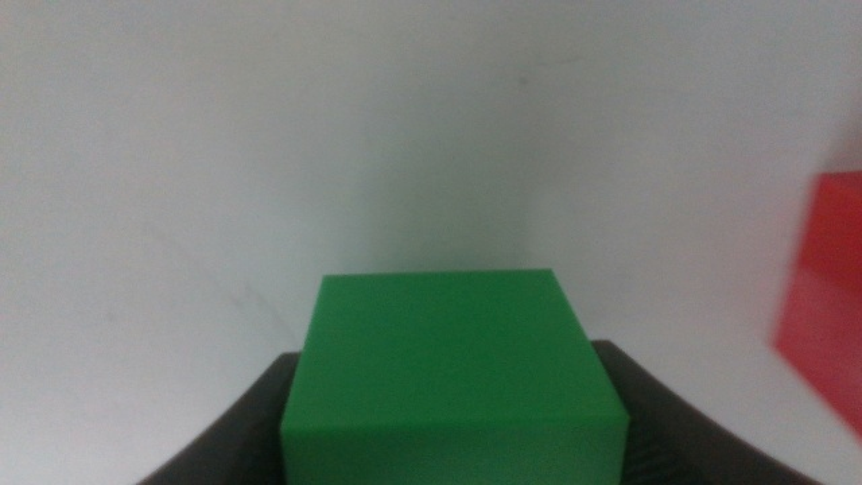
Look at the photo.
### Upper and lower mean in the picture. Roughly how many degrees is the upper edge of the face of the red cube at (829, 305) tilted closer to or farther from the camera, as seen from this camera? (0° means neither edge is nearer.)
0°

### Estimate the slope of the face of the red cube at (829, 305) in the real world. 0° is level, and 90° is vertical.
86°

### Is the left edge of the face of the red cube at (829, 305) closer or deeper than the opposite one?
Deeper

